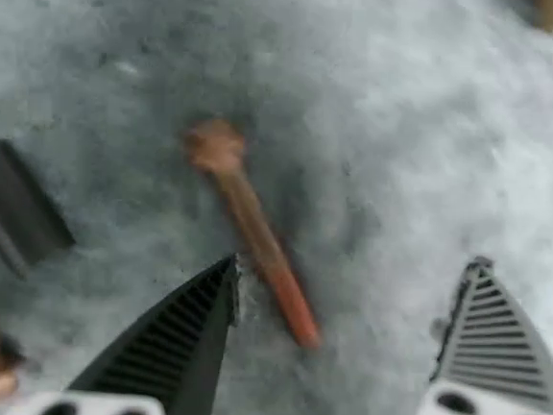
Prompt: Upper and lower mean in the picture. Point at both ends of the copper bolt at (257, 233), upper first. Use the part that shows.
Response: (202, 122) and (313, 348)

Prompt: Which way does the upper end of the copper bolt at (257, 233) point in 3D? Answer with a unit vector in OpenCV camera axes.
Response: (-0.43, -0.89, -0.14)

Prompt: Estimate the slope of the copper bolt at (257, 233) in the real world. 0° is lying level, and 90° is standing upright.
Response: 0°.

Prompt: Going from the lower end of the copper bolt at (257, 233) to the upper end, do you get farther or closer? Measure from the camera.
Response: Closer.

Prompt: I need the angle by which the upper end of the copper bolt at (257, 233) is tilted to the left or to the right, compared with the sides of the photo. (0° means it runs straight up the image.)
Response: Left by 26°.

